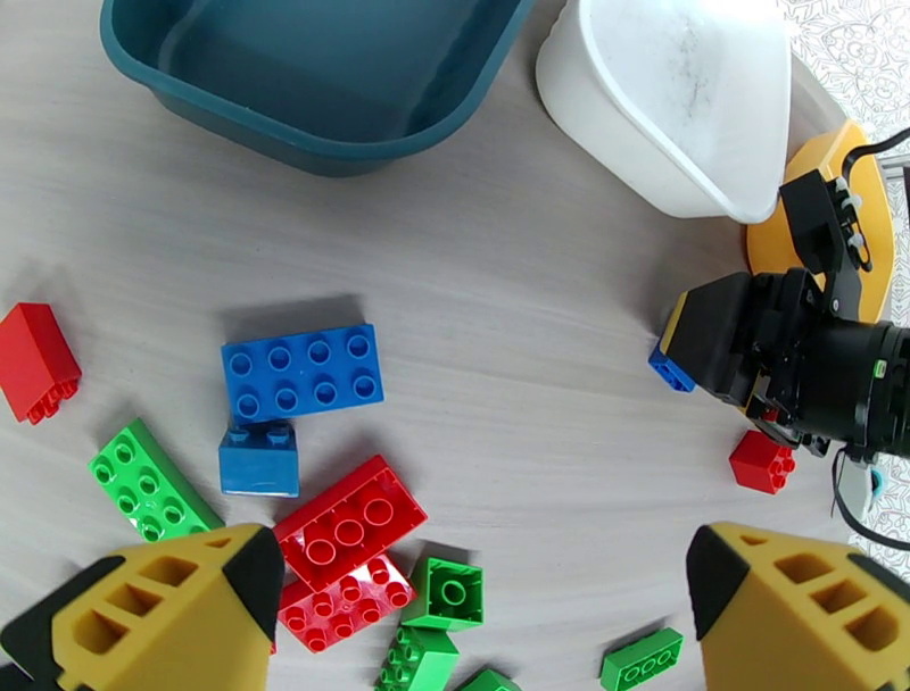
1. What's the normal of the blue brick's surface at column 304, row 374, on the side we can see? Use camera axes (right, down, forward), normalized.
(0.36, 0.01, -0.93)
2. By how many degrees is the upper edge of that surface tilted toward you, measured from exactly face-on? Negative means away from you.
4
